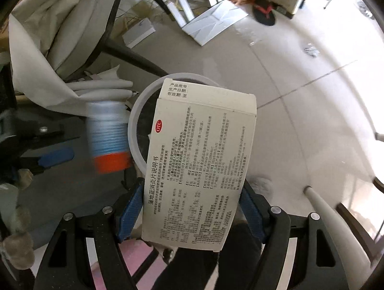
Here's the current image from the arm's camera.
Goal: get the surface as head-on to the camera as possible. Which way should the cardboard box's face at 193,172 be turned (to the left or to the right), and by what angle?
0 degrees
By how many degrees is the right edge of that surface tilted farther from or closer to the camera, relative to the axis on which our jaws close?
closer to the camera by 2 degrees
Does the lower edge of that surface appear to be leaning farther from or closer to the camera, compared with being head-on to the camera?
farther from the camera
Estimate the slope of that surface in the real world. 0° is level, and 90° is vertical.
15 degrees
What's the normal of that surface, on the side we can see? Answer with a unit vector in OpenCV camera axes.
x=-0.01, y=0.07, z=-1.00
